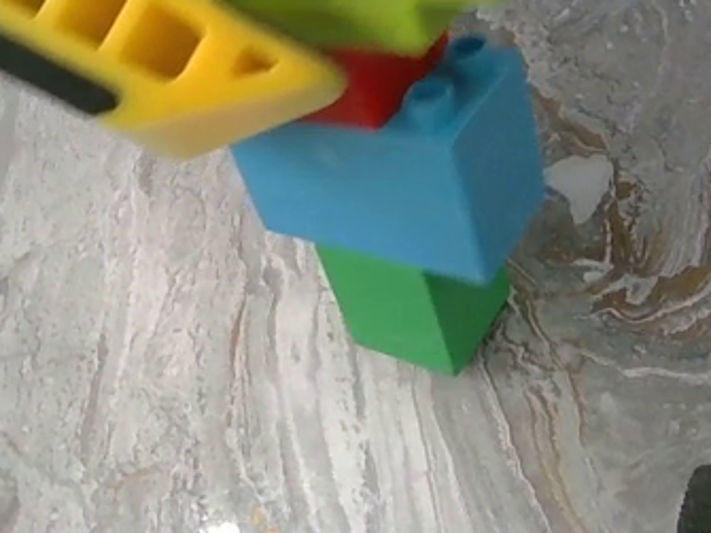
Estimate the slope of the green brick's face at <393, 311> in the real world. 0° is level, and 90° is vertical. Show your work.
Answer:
Normal (right, down, forward): (-0.54, 0.71, -0.45)
Up: (-0.43, -0.45, -0.78)
Result: 74 degrees.
